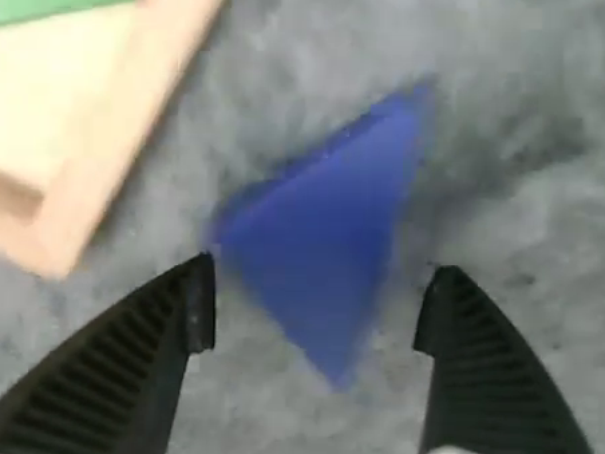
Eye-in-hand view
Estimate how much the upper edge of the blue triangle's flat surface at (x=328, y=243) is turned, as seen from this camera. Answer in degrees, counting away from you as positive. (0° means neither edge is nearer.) -31
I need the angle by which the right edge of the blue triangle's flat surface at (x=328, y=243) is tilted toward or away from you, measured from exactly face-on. 6 deg away from me
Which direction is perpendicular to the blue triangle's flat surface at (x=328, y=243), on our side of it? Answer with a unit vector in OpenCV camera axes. [0.05, 0.50, -0.87]
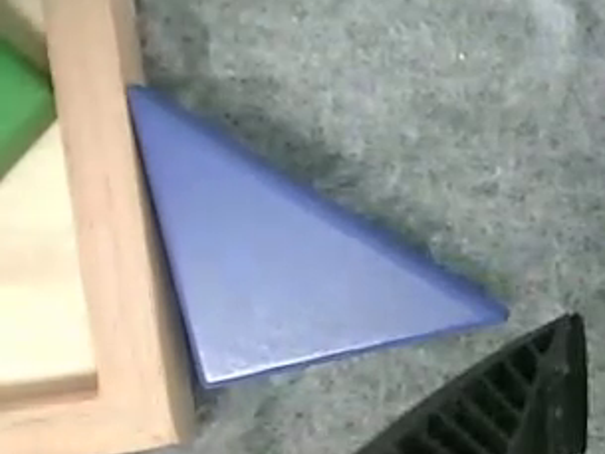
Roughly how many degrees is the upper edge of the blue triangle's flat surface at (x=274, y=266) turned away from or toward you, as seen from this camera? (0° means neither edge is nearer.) 4 deg toward me
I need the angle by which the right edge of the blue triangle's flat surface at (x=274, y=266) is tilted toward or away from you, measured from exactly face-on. 17 deg toward me
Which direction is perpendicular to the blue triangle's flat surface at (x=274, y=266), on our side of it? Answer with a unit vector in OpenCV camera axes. [-0.26, 0.03, -0.97]
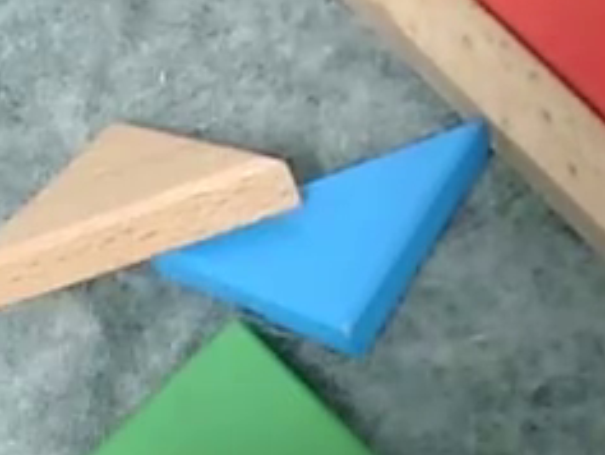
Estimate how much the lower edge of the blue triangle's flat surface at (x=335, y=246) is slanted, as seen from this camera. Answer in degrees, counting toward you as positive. 21
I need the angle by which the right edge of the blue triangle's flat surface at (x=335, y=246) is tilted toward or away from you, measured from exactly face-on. 13 deg toward me
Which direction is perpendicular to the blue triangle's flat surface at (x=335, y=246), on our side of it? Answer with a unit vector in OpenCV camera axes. [-0.23, -0.37, -0.90]
